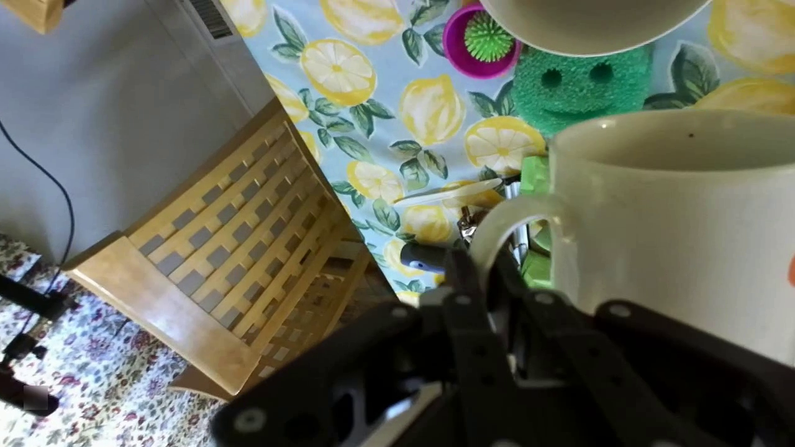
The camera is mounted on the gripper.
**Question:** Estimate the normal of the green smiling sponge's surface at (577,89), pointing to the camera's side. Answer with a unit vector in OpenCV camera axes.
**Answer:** [-0.35, 0.73, -0.59]

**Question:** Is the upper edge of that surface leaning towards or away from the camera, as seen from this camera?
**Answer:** towards

